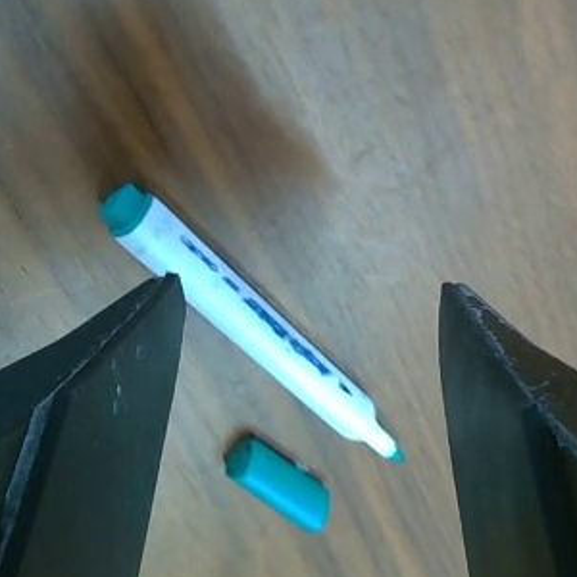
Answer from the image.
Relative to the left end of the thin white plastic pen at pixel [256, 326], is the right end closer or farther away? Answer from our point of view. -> farther away
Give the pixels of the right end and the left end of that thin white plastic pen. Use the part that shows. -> [402, 460] and [112, 194]
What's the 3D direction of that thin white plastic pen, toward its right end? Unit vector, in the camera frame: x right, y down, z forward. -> (0.63, 0.62, 0.47)
